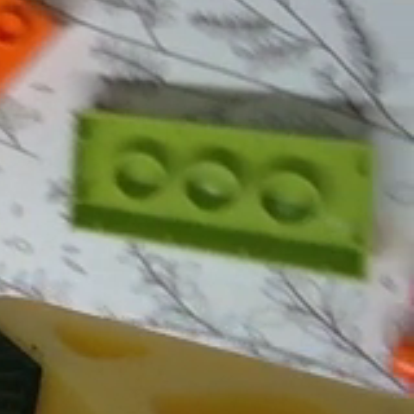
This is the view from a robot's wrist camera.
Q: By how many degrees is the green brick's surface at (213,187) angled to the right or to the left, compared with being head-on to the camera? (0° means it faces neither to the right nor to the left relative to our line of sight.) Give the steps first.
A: Normal (right, down, forward): (-0.12, 0.19, -0.97)
Result: left by 7°
